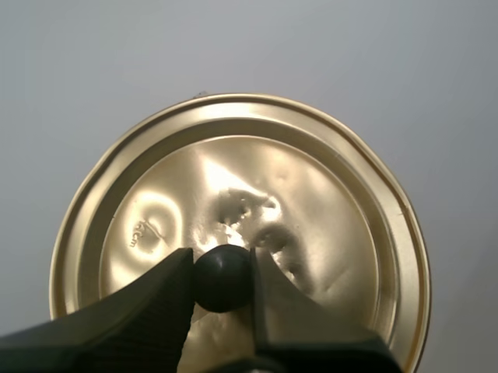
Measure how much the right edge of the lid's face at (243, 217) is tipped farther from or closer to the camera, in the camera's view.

Closer to the camera by 7 degrees

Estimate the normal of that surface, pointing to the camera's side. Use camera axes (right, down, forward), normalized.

(-0.11, -0.06, -0.99)

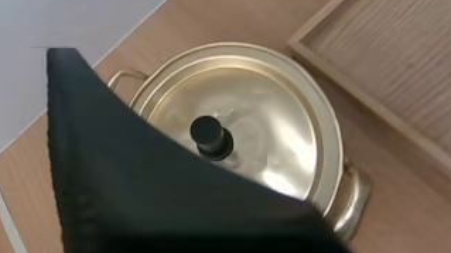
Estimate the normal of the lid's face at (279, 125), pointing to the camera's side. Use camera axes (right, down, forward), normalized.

(-0.30, -0.24, -0.92)

